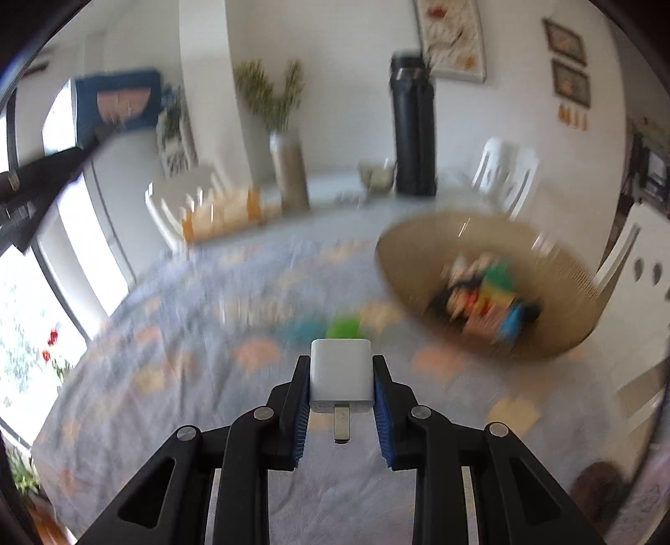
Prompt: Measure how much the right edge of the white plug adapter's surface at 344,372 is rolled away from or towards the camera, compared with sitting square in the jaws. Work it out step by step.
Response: Normal (right, down, forward): (-0.02, -0.73, -0.69)
Line between the fingertips: (1.00, 0.00, -0.01)
Result: towards by 1°

